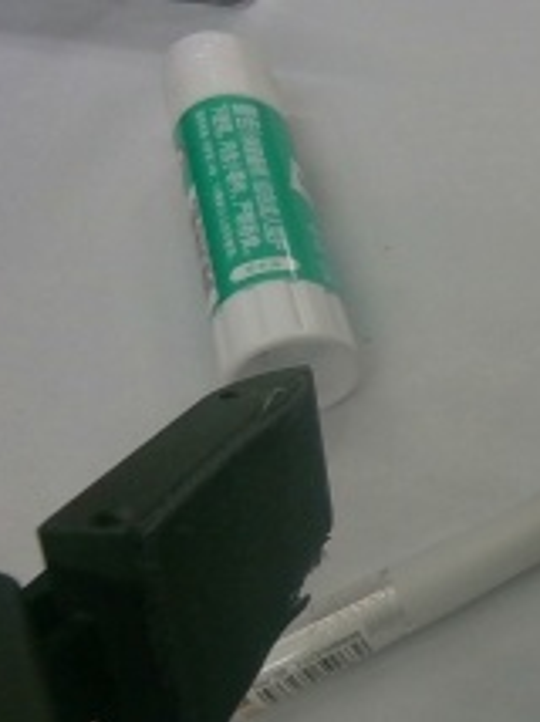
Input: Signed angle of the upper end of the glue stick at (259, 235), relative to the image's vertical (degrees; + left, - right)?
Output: 17
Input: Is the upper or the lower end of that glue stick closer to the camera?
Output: Lower
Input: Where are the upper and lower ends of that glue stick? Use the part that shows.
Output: (196, 32) and (313, 410)
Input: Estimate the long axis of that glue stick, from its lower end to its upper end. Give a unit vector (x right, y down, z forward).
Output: [-0.20, -0.79, 0.58]
